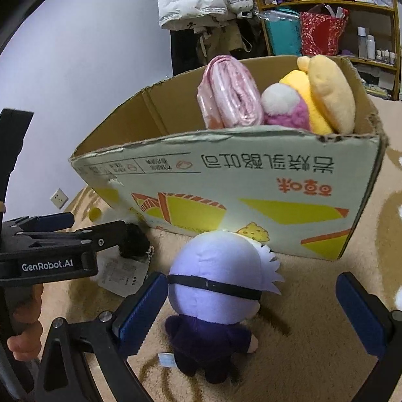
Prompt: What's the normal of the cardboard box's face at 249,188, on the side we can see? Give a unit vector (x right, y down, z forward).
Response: x=-0.37, y=0.80, z=-0.47

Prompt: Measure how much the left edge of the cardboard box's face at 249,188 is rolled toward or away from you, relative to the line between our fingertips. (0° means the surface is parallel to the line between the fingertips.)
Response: Away by 14 degrees

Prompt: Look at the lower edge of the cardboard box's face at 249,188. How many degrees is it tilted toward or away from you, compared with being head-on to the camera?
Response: Away by 52 degrees

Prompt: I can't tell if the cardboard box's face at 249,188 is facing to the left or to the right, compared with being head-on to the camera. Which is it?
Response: Left

